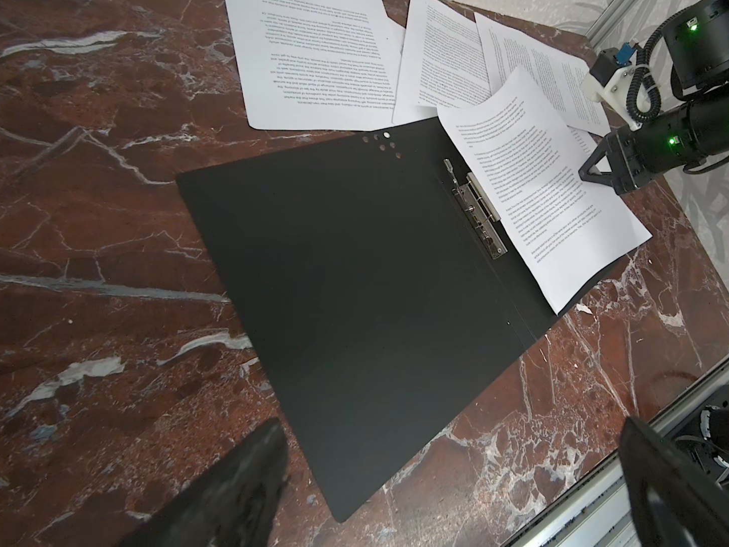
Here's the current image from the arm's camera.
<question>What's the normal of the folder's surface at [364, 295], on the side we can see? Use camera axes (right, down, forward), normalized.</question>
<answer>[0.22, -0.33, -0.92]</answer>
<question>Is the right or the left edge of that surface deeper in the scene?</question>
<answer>right</answer>
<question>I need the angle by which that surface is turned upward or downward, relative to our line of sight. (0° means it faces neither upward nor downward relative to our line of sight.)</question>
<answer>up by 17 deg</answer>
